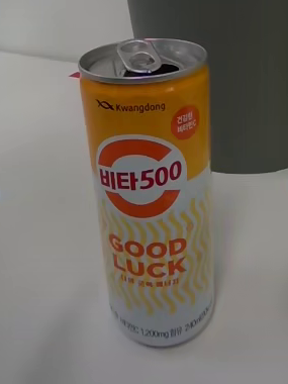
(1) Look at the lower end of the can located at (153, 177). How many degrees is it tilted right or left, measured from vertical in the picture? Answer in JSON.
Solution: {"direction": "right", "degrees": 3}
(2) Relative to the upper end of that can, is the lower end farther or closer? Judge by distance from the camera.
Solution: farther
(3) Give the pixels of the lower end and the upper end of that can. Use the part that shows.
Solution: (163, 346) and (146, 39)
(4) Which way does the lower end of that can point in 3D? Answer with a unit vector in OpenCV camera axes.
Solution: x=0.06, y=0.82, z=0.57
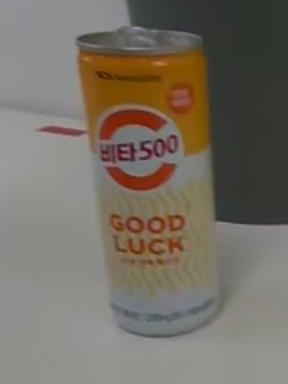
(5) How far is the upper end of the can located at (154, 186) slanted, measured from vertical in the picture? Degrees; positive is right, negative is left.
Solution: -6
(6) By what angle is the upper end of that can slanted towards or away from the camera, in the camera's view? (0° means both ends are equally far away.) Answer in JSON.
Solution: {"direction": "towards", "degrees": 20}
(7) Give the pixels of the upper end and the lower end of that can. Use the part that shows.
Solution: (136, 27) and (171, 334)
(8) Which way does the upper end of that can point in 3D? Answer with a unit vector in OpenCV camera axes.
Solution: x=-0.09, y=-0.94, z=-0.33
